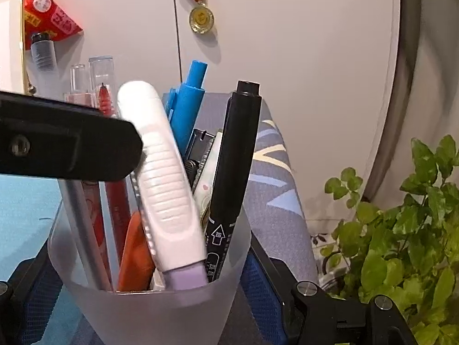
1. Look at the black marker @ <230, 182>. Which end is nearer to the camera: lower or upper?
The upper end.
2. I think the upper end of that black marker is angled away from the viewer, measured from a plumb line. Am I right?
Yes.
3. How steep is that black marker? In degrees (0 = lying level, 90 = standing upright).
70 degrees.
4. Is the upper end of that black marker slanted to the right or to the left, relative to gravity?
To the right.
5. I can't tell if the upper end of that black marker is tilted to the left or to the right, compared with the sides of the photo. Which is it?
To the right.
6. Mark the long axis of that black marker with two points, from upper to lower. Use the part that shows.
<247, 81> and <206, 280>
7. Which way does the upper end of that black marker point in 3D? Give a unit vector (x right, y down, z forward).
x=0.19, y=-0.94, z=-0.28
